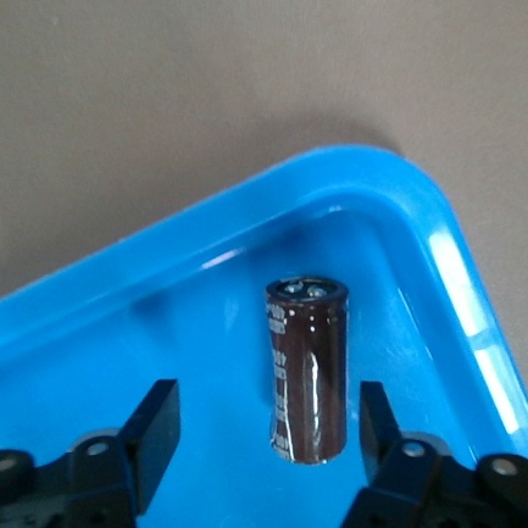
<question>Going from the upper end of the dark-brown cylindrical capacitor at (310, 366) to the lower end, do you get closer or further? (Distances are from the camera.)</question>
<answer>further</answer>
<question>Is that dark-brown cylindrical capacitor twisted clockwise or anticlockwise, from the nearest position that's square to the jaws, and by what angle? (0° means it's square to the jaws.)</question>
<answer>0°</answer>
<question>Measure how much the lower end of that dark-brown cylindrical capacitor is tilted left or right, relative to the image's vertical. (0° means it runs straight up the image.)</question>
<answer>0°</answer>
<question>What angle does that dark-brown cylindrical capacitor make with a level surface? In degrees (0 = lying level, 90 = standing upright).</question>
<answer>2°</answer>
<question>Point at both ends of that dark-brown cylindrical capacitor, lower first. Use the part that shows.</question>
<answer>(311, 464) and (309, 277)</answer>
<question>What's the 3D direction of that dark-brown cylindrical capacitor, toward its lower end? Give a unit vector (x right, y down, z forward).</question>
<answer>[0.03, 0.96, 0.29]</answer>
